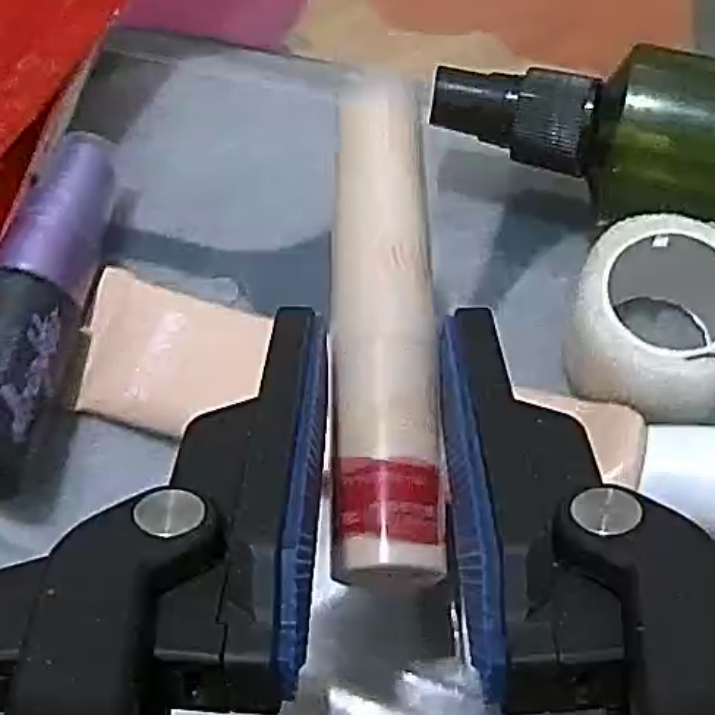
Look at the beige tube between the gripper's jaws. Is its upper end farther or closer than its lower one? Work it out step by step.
Ends: upper <371, 76>; lower <394, 591>
Axis, lower to upper (right, down, forward): [-0.02, -0.86, 0.51]
Result: farther

